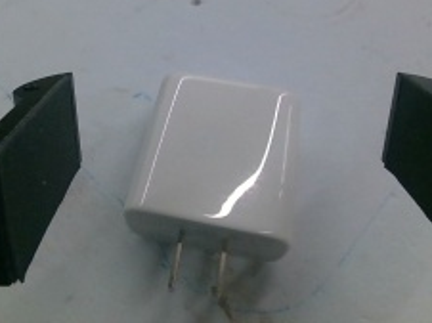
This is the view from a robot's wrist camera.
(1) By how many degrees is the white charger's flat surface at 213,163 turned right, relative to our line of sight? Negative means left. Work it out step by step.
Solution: Normal (right, down, forward): x=0.06, y=-0.42, z=-0.90
Result: 4
